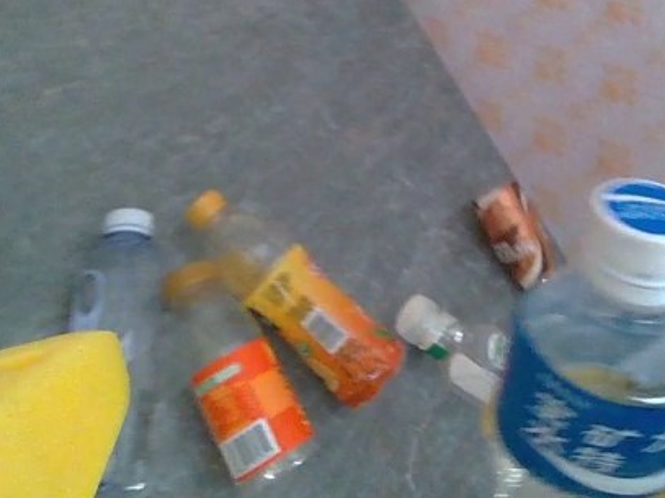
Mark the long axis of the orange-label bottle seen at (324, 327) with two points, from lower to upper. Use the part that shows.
(381, 387) and (268, 268)
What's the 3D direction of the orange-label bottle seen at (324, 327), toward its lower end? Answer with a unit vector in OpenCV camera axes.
x=0.69, y=0.72, z=0.07
